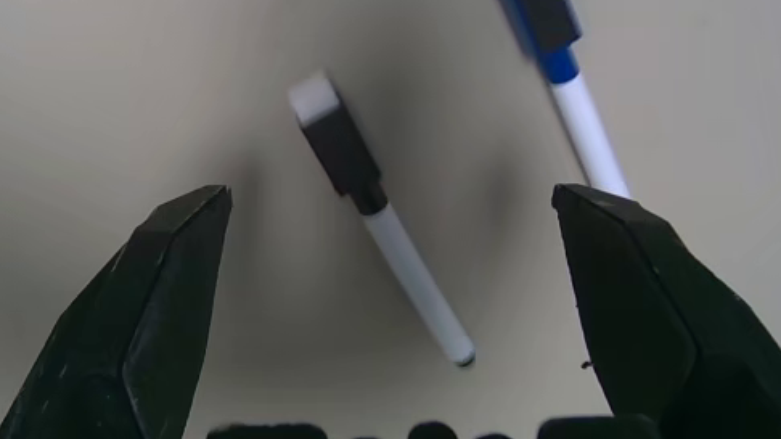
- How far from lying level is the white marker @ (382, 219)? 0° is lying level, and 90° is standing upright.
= 2 deg
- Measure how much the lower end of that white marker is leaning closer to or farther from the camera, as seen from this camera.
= farther by 42 deg
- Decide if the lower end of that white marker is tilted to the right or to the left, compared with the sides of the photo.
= right
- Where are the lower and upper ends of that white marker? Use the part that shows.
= (466, 366) and (303, 81)
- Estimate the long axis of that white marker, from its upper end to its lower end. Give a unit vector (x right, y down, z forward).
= [0.38, 0.68, 0.63]
